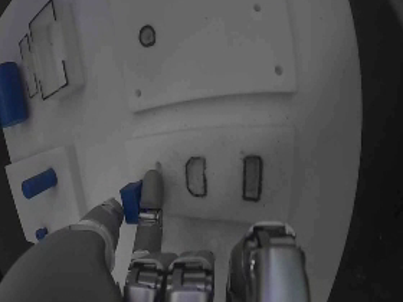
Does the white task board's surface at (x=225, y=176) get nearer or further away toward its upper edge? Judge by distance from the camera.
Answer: nearer
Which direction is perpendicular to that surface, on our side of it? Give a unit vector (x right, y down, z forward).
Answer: (-0.18, 0.14, -0.97)
